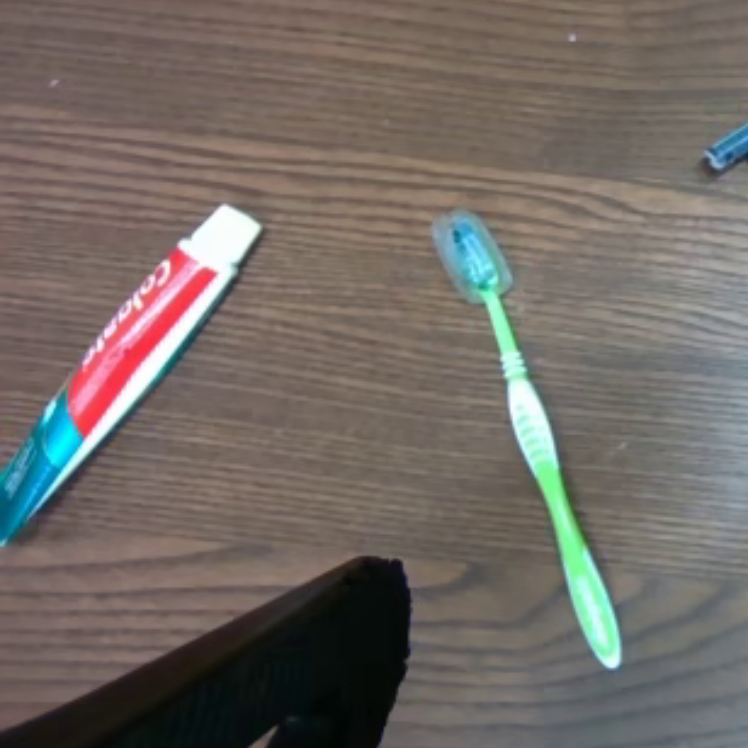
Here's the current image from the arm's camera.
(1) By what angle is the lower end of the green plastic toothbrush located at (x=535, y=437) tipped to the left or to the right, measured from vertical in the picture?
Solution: 18 degrees right
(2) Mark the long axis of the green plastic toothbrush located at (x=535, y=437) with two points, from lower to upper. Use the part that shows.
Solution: (x=612, y=669) and (x=461, y=210)
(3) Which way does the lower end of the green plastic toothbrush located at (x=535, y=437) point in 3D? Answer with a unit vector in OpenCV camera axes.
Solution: x=0.27, y=0.94, z=-0.18
